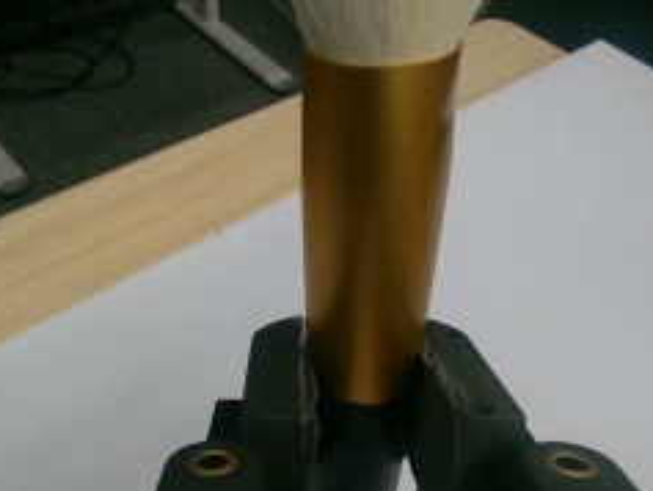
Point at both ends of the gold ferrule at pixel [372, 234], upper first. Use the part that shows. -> [392, 50] and [354, 401]
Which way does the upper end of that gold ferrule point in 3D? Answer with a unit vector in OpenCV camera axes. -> [0.06, -0.91, -0.41]
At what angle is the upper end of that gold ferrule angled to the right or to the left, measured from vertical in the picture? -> 6° right
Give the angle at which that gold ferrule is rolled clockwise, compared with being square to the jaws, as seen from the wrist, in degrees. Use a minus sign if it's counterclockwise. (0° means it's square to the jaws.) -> 2
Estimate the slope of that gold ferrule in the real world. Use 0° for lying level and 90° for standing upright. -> 68°
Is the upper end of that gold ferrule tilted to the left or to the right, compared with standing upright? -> left
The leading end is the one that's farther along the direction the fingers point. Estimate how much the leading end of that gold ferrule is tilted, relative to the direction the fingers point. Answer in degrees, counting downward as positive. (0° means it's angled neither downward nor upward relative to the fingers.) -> 75
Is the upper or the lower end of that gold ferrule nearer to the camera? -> upper
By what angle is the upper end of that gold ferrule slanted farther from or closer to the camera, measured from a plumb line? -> 21° farther
